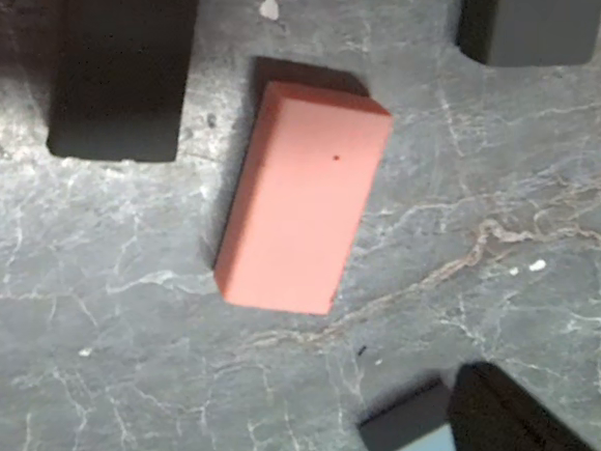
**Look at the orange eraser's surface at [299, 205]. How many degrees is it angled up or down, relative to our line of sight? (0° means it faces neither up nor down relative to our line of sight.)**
33 deg down

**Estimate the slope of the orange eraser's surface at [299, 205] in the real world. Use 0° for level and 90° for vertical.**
2 deg

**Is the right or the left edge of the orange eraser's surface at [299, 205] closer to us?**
left

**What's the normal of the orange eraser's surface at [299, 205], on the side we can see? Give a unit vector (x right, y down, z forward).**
x=0.34, y=0.53, z=-0.78

